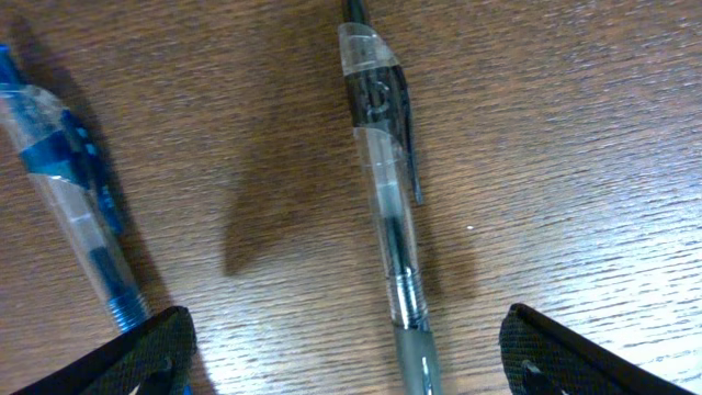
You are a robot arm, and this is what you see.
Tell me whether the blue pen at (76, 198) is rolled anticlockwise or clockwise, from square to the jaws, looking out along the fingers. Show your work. Ends: upper (4, 44); lower (135, 326)
Axis, lower to upper (right, down, forward): x=-0.24, y=-0.94, z=-0.24
Fingers: x=0.01, y=-0.44, z=0.90
Result: Anticlockwise
